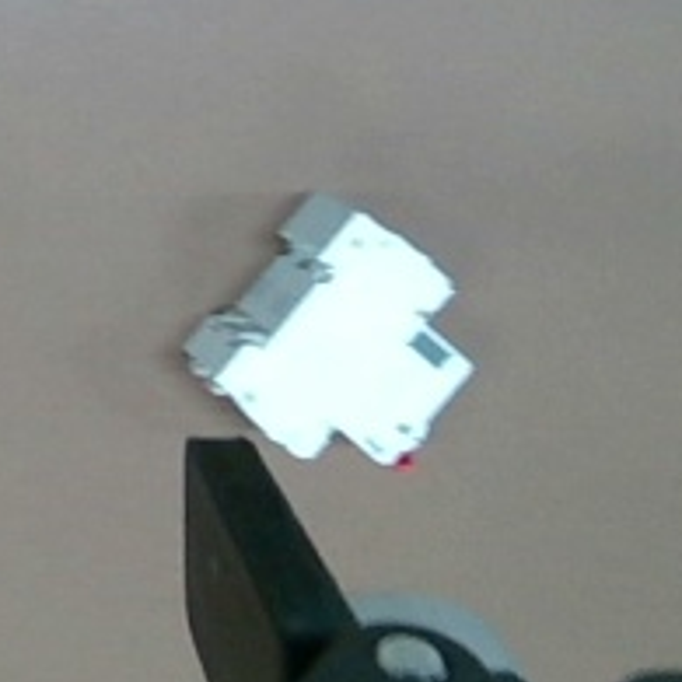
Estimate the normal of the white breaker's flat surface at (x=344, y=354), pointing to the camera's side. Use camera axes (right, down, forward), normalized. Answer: [0.40, 0.30, -0.87]
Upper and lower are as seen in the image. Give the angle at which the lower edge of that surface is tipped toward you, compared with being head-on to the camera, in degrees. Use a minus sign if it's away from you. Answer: -19
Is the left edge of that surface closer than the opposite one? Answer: Yes
